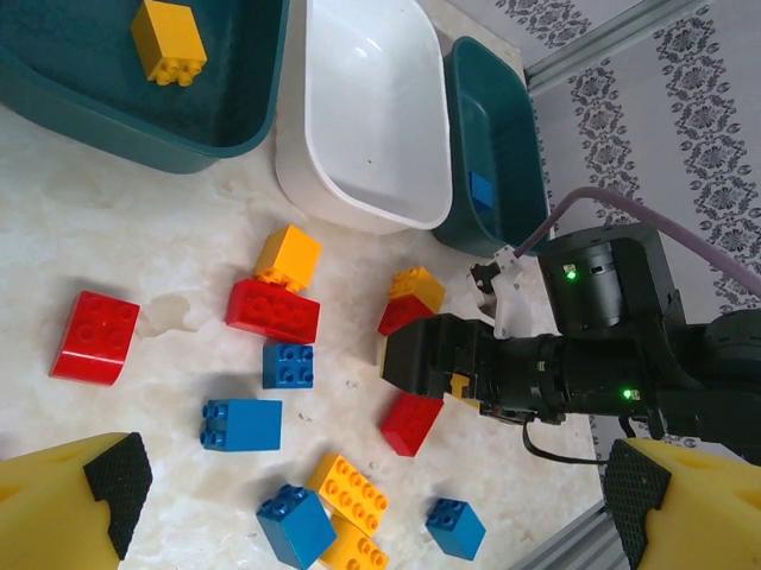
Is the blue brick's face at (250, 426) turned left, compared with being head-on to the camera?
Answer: No.
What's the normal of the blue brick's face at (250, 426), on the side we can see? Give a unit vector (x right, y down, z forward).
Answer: (0.68, -0.19, -0.71)
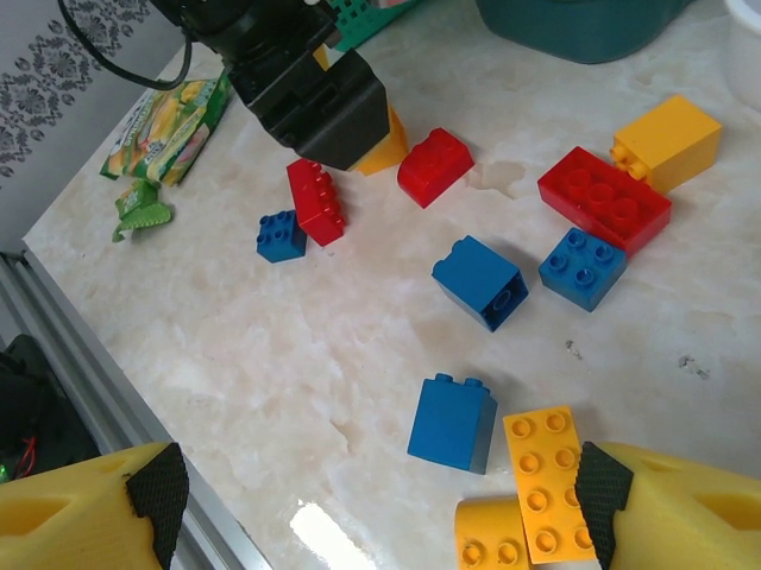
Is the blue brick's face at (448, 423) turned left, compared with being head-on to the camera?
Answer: Yes.
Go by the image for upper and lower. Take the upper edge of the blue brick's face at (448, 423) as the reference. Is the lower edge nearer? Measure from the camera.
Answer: Yes.
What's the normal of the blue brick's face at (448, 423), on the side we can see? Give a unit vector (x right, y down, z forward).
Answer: (-0.42, -0.42, -0.80)
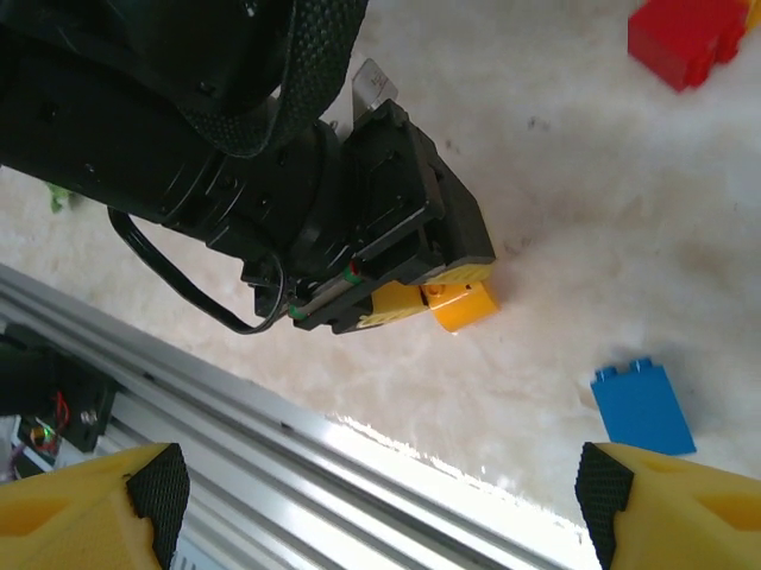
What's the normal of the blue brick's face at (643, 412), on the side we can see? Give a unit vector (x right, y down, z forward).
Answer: (-0.48, -0.14, -0.86)
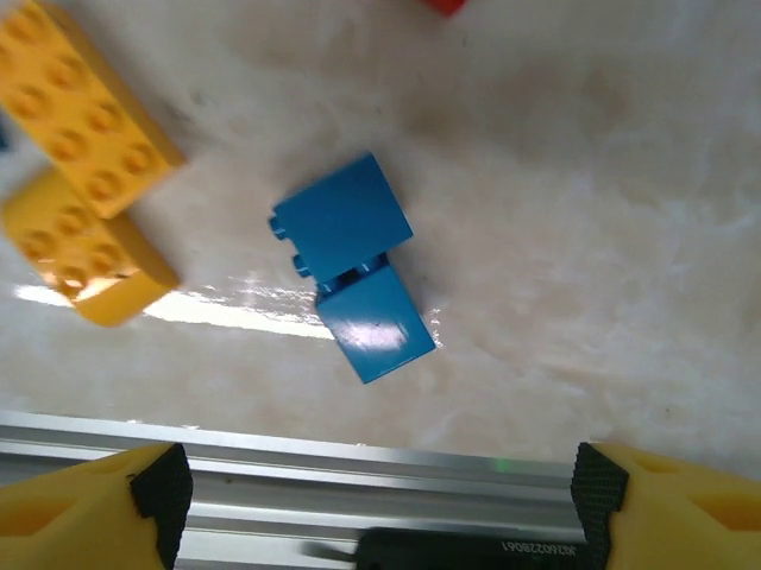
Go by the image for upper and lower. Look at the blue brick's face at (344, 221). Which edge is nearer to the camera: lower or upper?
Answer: The upper edge.
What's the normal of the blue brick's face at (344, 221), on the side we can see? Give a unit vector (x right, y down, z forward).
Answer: (0.04, 0.27, -0.96)
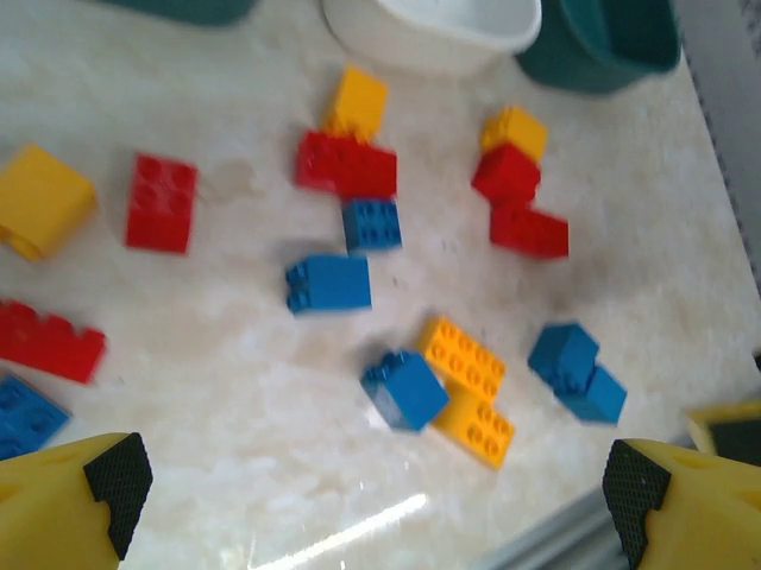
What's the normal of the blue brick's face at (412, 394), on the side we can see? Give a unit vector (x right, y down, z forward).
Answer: (0.45, -0.18, -0.87)
